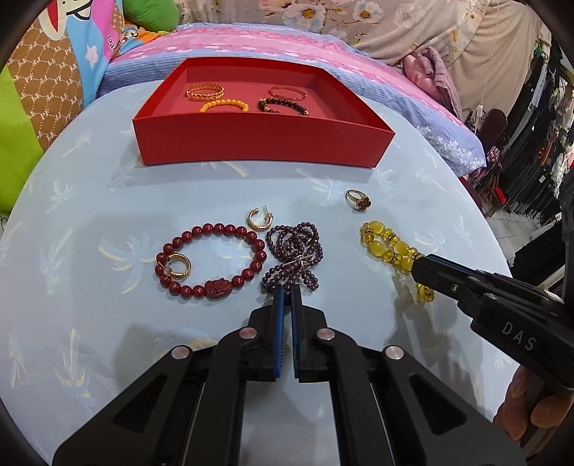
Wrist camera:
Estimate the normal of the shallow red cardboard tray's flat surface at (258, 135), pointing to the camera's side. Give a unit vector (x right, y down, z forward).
(0.19, 0.85, -0.49)
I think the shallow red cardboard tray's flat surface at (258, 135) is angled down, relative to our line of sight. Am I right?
Yes.
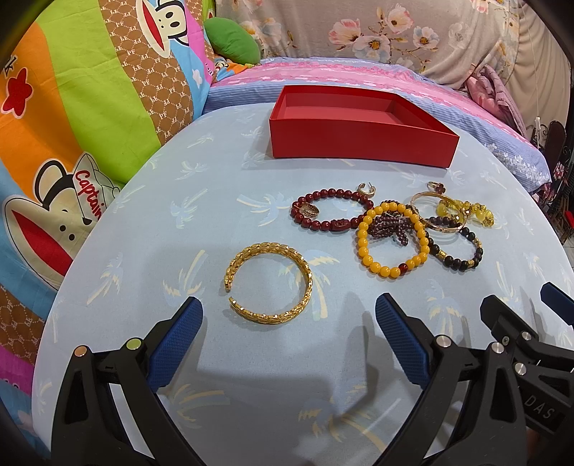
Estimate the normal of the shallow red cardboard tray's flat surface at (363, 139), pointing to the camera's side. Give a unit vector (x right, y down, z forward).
(-0.07, 0.75, -0.65)
